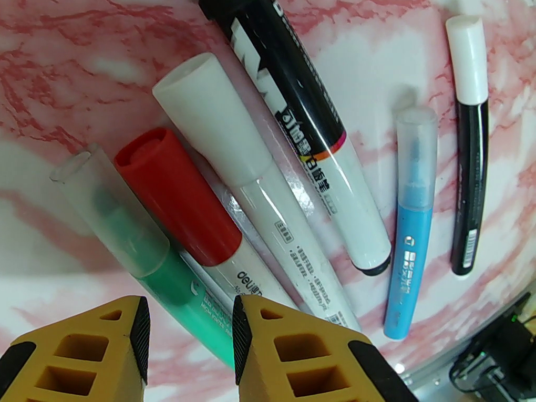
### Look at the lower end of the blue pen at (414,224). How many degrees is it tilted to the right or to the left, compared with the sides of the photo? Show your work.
Ends: lower (390,339); upper (418,104)
Result: Left by 7 degrees.

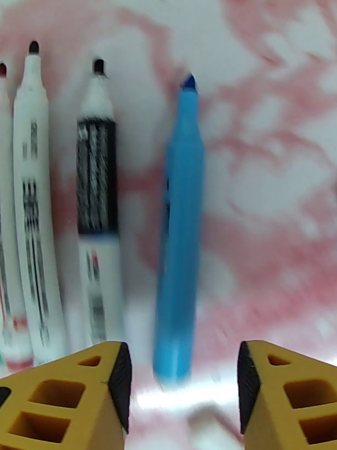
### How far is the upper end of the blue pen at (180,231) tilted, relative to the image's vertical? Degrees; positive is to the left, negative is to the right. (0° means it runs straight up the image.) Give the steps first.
Ends: upper (189,75); lower (171,383)
Result: -3

